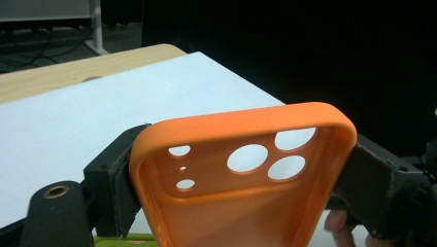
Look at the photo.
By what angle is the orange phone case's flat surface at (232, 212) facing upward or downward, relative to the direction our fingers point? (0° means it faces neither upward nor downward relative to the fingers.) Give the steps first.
Normal (right, down, forward): (0.14, 0.53, -0.83)
Fingers: (0.00, -0.30, 0.95)
Result: down by 15°
